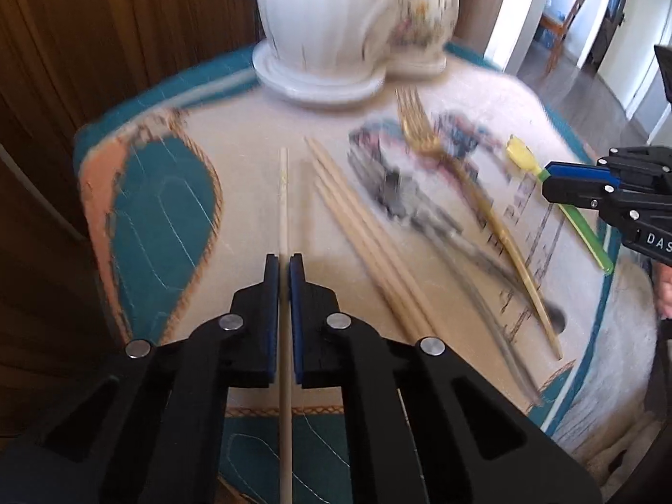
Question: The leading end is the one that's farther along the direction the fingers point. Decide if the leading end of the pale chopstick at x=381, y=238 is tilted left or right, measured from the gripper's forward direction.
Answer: Left

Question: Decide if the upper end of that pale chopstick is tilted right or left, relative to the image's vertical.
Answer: Left

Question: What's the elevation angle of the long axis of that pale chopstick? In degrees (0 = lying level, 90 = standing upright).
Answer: 1°

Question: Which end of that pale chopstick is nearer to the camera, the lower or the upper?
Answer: The lower end

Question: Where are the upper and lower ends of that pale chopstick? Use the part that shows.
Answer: x=308, y=137 and x=447, y=342

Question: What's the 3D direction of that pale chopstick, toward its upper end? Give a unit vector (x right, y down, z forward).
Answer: (-0.50, -0.82, 0.28)

